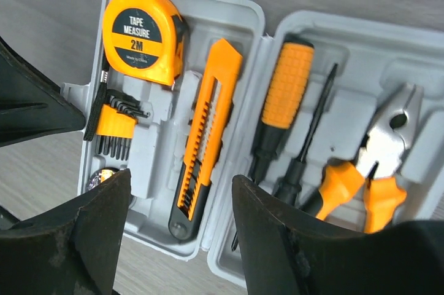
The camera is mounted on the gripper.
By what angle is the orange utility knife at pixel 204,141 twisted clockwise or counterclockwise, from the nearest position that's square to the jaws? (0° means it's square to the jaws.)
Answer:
CW by 14 deg
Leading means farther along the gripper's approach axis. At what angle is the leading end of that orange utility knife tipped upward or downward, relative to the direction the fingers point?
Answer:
up by 56 deg
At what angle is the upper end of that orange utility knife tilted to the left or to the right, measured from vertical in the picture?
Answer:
right by 14 deg
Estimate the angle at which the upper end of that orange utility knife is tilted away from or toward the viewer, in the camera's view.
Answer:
toward by 16 deg
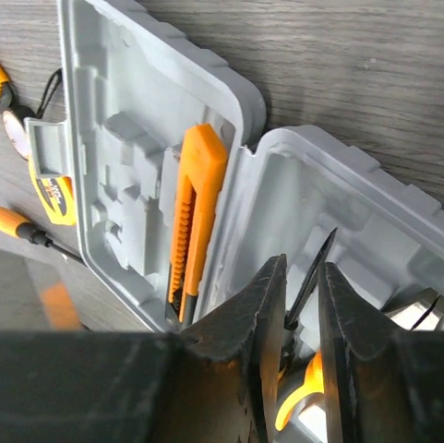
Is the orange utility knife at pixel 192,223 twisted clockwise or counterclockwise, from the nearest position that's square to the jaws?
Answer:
CW
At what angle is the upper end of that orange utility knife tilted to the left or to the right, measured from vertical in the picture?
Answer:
right by 9 deg
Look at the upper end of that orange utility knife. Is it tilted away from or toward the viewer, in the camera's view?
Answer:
toward
